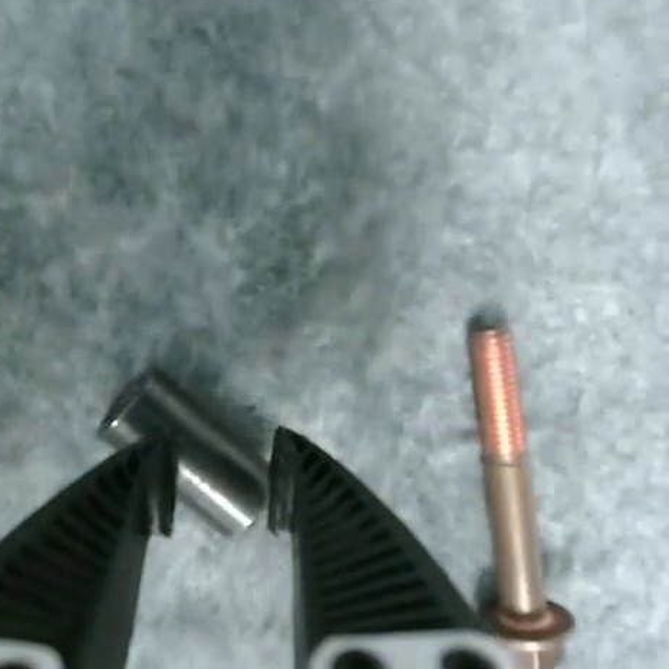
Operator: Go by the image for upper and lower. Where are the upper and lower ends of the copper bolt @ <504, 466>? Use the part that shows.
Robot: <486, 312> and <524, 637>
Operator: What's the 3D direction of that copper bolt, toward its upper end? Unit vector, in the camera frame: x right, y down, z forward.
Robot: (-0.14, -0.98, -0.16)
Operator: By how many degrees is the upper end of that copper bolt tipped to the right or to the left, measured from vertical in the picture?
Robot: left by 7 deg
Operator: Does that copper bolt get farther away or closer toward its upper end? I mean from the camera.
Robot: closer
